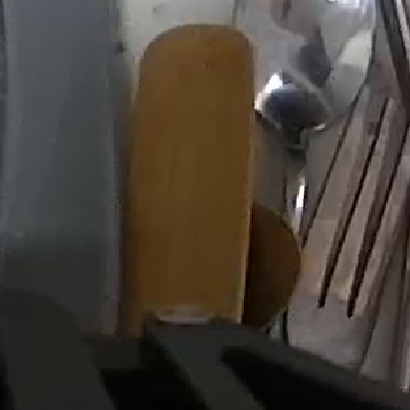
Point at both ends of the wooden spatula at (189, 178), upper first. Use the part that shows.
(191, 24) and (181, 332)
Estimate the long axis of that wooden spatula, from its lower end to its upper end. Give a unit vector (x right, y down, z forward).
x=0.02, y=-0.95, z=0.32
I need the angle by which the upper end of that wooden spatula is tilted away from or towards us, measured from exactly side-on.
Away by 21 deg.
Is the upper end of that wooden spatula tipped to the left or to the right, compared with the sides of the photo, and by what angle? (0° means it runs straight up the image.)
Right by 2 deg.
